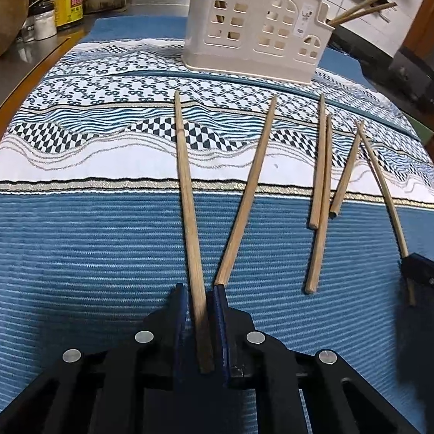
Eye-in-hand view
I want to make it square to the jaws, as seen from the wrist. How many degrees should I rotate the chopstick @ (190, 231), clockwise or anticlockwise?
Turn it clockwise by 9°

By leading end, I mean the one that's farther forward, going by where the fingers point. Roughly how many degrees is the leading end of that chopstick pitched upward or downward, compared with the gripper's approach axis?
Up by 49°

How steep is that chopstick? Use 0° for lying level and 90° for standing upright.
0°

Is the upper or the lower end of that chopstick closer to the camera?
Lower

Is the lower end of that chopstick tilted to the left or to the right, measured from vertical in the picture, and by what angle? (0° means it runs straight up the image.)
Right by 6°

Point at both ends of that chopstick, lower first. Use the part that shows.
(207, 373) and (175, 90)

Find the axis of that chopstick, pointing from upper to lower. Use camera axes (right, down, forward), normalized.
[0.15, 0.87, -0.47]

